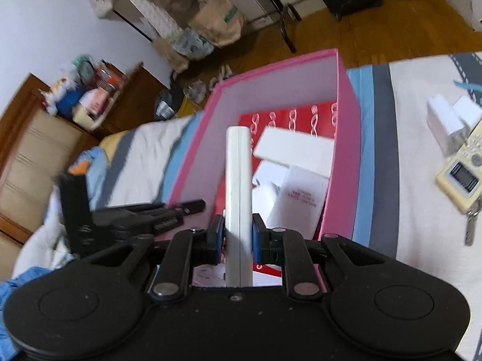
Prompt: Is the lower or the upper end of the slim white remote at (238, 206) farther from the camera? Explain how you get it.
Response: Ends: upper (238, 125); lower (238, 287)
Axis, lower to upper (right, down, forward): [0.00, -0.94, 0.34]
Result: Upper

